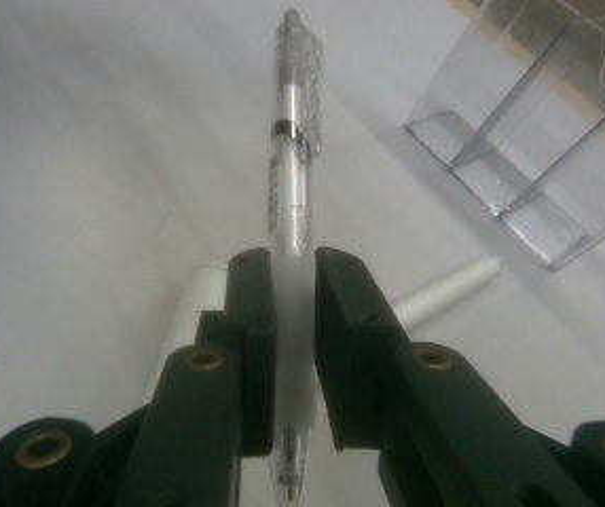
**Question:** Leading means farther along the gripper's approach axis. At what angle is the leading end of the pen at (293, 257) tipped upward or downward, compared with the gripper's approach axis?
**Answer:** Upward by 48°

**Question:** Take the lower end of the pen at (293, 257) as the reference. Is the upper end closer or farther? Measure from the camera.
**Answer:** Farther

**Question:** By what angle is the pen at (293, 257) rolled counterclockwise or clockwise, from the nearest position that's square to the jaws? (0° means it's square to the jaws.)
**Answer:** Clockwise by 3°

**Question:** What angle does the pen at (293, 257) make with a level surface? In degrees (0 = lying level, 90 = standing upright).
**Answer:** 11°

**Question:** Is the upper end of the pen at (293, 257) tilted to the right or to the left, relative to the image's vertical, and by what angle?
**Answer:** 0°

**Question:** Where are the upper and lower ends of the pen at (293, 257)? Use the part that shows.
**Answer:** (293, 9) and (293, 506)

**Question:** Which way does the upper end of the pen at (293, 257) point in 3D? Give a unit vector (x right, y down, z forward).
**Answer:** (-0.01, -0.91, 0.41)

